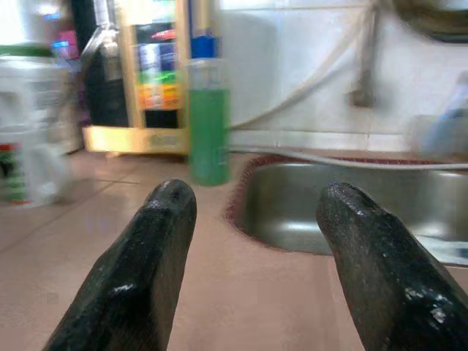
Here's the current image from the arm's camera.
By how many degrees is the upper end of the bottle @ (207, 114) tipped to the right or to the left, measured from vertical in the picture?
Left by 2°.

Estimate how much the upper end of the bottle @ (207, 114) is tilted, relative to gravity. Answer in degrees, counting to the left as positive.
1

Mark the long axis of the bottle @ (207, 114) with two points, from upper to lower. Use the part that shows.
(203, 36) and (210, 185)

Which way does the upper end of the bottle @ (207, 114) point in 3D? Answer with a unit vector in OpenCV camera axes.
x=-0.02, y=-0.95, z=-0.30

